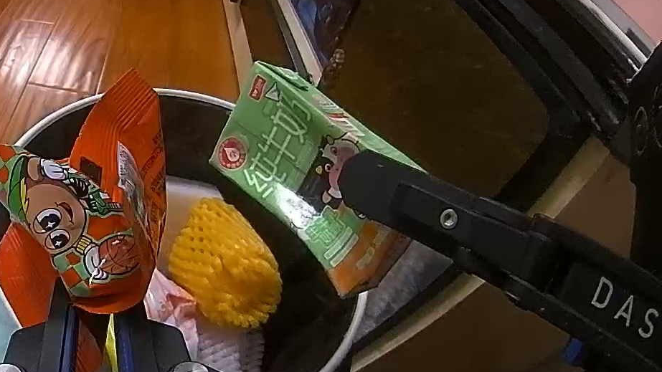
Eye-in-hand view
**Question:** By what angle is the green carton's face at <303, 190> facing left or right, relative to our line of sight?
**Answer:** 30° left

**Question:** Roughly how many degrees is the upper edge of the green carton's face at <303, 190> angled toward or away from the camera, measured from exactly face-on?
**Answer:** 2° away

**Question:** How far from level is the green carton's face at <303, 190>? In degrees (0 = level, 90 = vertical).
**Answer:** 68°

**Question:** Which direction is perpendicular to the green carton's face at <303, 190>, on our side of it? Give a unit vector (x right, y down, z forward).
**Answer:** (-0.44, -0.04, -0.90)

